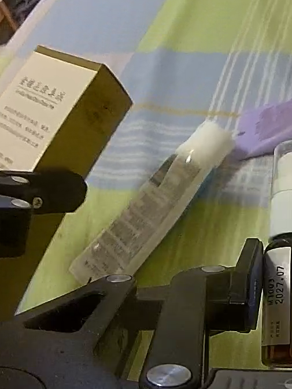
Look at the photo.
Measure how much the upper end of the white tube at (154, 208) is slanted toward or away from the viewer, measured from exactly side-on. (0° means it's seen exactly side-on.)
toward the viewer by 5 degrees
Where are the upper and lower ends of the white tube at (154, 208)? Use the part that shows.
(226, 129) and (85, 287)
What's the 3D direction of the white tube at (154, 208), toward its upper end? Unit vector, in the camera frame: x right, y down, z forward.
x=0.67, y=-0.74, z=-0.08
